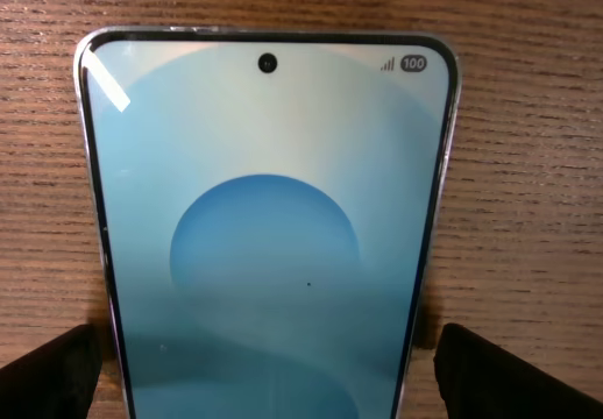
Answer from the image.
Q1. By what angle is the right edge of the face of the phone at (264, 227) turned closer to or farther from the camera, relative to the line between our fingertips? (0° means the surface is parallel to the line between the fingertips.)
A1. 2° farther from the camera.

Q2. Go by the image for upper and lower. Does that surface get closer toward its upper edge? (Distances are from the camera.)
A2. Yep.

